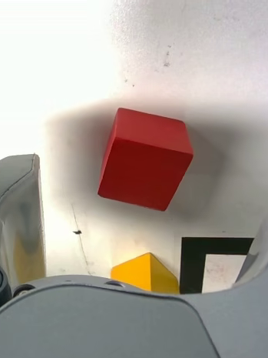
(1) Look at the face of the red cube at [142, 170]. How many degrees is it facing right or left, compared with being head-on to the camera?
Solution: Right by 1 deg.
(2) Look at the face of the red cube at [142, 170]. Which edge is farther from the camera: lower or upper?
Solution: Lower.
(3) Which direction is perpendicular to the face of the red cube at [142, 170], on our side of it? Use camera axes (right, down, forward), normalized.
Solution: x=0.00, y=0.54, z=-0.84
